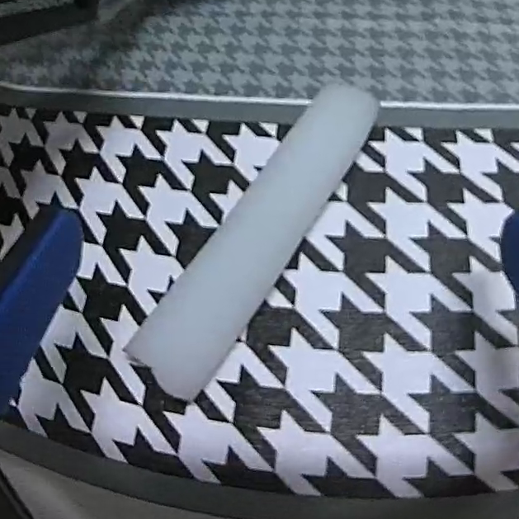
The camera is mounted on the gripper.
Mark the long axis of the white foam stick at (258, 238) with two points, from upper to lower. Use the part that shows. (357, 85) and (154, 385)
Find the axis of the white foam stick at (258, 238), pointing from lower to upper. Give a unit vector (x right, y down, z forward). x=0.53, y=-0.81, z=0.27
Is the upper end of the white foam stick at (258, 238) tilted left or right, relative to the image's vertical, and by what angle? 34 degrees right
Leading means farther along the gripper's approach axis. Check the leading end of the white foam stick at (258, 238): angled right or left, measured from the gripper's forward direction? Right
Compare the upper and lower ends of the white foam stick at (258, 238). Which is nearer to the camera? The lower end
